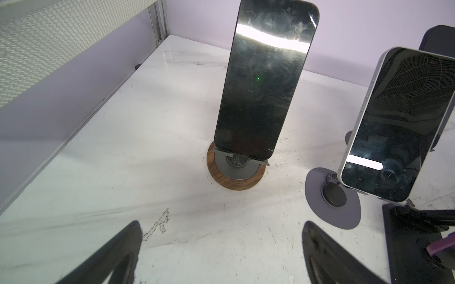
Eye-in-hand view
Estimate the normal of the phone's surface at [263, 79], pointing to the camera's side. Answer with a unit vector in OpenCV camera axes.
x=-0.08, y=0.37, z=-0.93
